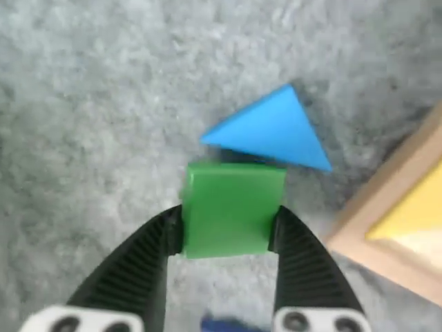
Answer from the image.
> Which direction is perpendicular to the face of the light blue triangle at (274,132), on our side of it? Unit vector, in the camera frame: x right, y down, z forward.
(-0.01, 0.41, -0.91)
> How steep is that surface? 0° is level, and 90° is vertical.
1°.
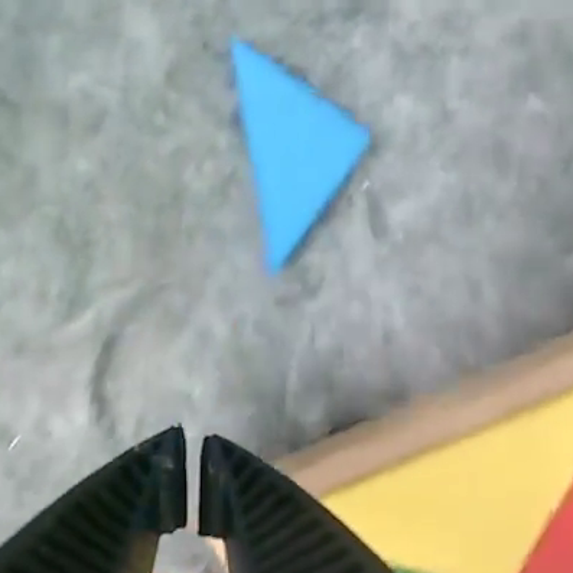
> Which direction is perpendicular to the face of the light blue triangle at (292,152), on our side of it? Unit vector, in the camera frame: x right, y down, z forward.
(0.07, 0.20, -0.98)
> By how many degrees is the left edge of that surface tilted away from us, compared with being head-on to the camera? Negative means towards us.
-4
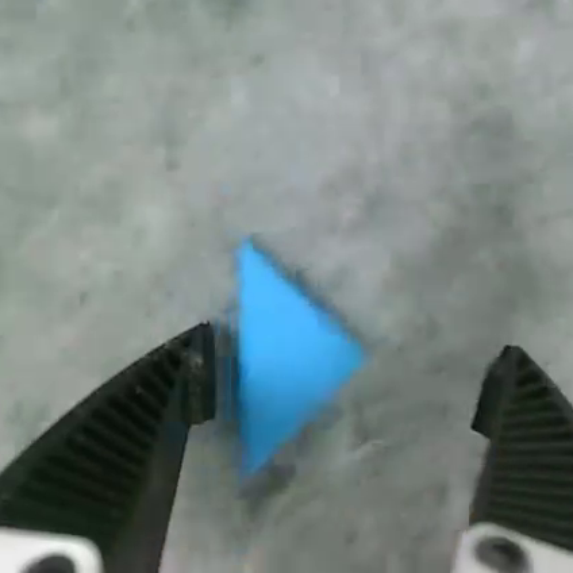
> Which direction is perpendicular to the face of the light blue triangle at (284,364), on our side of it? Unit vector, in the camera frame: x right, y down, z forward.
(0.09, 0.25, -0.96)
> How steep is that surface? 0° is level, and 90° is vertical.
9°.
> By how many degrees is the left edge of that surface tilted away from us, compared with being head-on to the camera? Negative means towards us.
-5
